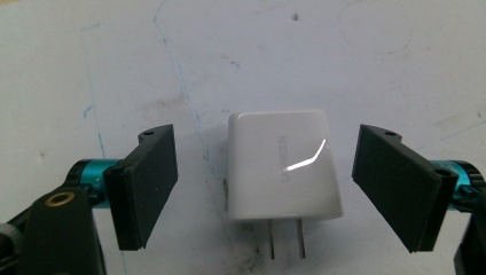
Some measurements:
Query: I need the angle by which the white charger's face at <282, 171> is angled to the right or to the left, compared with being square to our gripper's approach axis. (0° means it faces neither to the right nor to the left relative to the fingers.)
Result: 2 degrees left.
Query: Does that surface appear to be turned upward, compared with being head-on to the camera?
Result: Yes.
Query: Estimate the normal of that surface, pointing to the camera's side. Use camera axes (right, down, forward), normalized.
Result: (-0.03, -0.41, -0.91)
